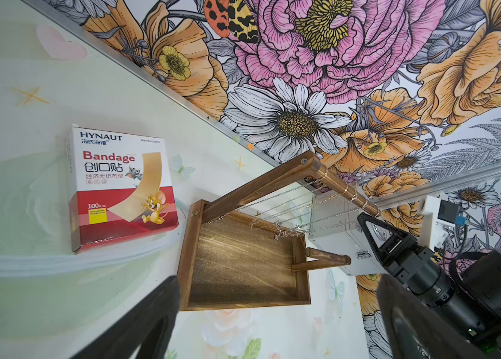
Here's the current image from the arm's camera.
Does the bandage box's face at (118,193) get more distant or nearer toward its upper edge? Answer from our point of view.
more distant
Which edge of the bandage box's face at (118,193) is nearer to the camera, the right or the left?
the left edge
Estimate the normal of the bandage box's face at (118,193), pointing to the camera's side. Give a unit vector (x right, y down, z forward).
(0.67, -0.33, -0.66)
